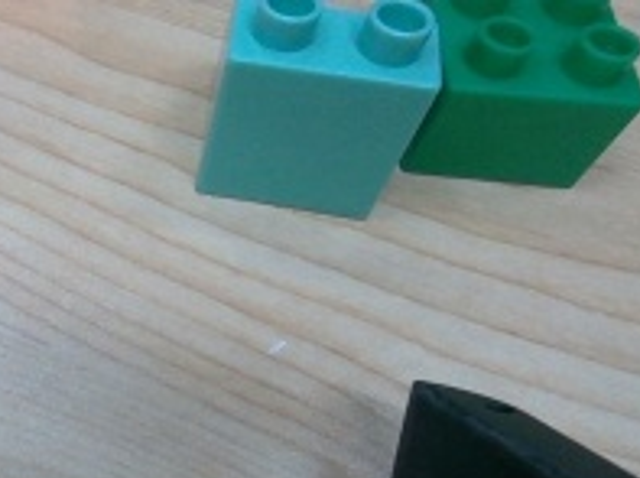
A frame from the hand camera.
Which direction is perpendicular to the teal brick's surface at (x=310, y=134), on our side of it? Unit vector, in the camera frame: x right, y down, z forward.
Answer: x=0.00, y=0.75, z=-0.66
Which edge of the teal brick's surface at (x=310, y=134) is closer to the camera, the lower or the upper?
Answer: The upper edge.
